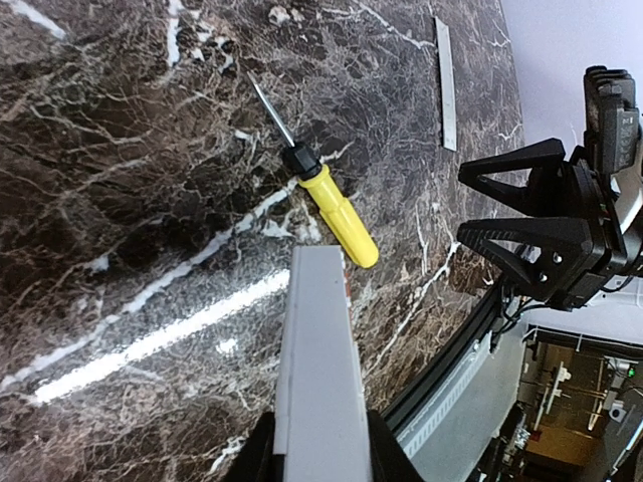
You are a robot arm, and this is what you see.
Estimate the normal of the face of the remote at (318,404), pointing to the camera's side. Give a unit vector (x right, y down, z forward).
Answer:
x=0.02, y=-0.87, z=-0.49
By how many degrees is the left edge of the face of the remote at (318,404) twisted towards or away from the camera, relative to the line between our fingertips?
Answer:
towards by 2 degrees
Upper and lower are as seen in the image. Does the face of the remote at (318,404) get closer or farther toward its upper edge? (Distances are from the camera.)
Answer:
farther
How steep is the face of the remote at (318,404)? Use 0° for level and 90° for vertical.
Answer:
73 degrees
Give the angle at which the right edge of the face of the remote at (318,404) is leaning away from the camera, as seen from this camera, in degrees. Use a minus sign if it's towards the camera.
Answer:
2
